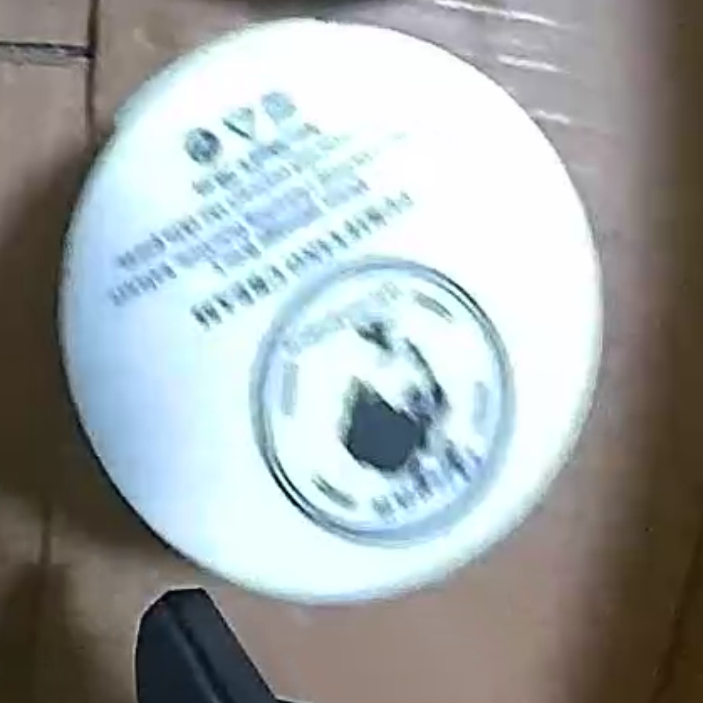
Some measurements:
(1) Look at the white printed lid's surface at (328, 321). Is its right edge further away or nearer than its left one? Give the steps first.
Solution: Normal (right, down, forward): (0.24, 0.12, -0.96)
Result: Further away
